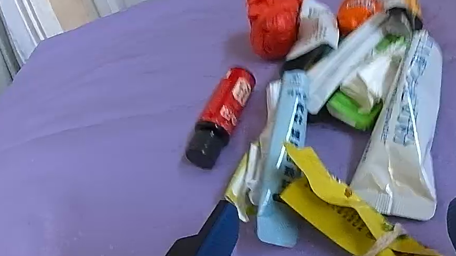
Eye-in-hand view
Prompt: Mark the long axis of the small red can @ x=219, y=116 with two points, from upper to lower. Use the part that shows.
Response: x=244, y=68 and x=196, y=165

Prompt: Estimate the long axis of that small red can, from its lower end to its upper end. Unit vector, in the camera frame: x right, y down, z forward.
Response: [0.38, -0.80, 0.47]

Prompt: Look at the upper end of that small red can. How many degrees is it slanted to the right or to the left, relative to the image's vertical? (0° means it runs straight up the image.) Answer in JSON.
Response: {"direction": "right", "degrees": 27}

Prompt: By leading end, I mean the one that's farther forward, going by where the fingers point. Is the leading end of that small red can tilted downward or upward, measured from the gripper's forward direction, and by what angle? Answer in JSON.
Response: {"direction": "up", "degrees": 38}

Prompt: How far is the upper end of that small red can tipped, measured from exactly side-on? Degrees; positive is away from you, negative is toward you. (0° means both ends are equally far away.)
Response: 30

